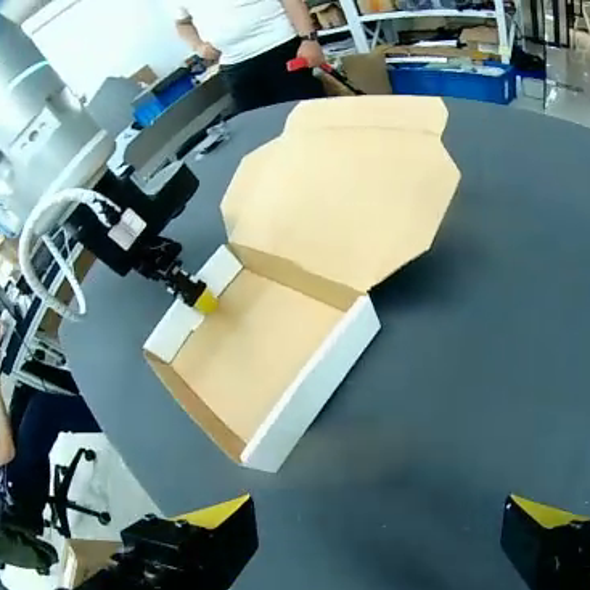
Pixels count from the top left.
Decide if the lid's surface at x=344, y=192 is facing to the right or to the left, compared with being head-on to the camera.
Left.
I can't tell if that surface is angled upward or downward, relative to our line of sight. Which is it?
Up.
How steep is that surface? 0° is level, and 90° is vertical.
20 deg.
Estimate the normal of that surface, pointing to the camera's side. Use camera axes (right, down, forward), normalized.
(-0.60, -0.26, -0.76)
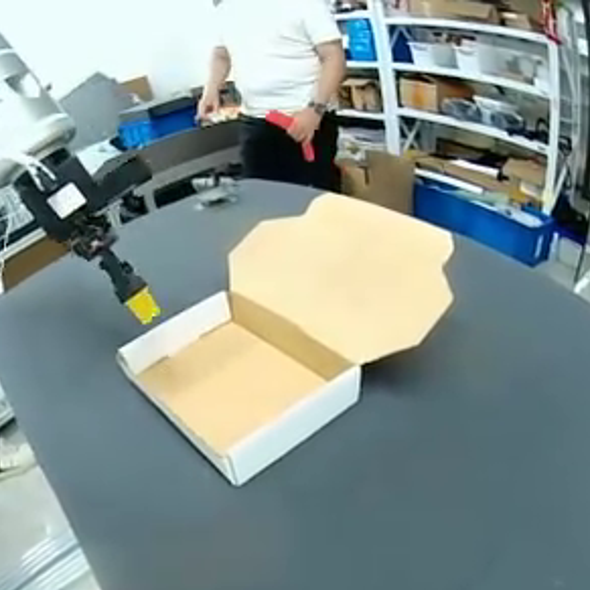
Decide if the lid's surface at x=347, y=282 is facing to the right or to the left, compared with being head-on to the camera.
Left.
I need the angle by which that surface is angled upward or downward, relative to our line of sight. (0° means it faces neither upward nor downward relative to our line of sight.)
43 deg up.
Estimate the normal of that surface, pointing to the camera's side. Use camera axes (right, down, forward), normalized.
(-0.34, -0.63, -0.70)
